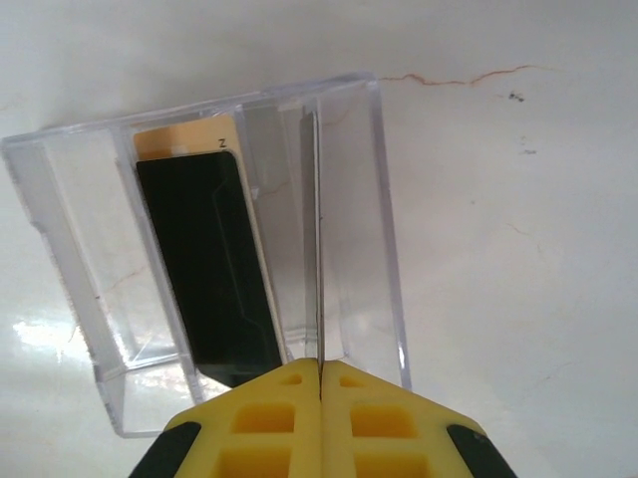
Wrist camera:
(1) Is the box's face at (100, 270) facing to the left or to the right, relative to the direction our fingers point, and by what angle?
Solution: 6° right
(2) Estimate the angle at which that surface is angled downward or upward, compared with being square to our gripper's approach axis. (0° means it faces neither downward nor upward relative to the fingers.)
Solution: 9° up
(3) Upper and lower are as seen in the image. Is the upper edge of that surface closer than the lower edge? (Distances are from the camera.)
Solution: yep
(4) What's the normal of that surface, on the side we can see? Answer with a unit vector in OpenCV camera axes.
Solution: (0.09, 0.30, -0.95)
